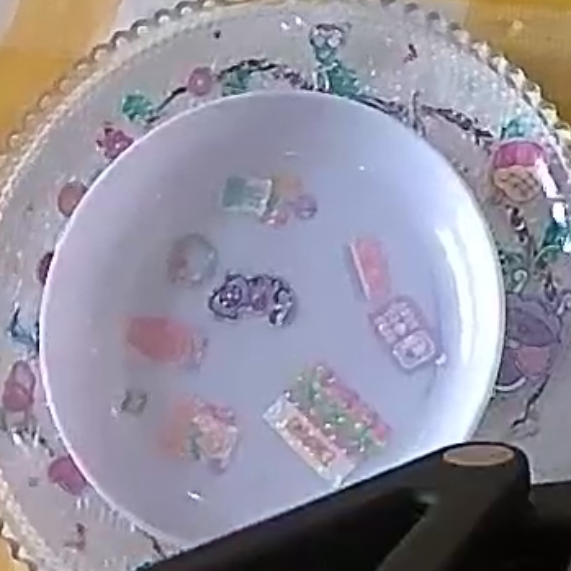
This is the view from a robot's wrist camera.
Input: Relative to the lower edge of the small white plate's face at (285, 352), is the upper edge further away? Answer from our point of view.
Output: yes
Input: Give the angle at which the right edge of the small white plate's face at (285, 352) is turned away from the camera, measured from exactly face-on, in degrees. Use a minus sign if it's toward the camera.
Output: -15
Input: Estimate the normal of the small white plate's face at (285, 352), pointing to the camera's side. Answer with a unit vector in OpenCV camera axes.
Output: (-0.24, -0.38, -0.89)
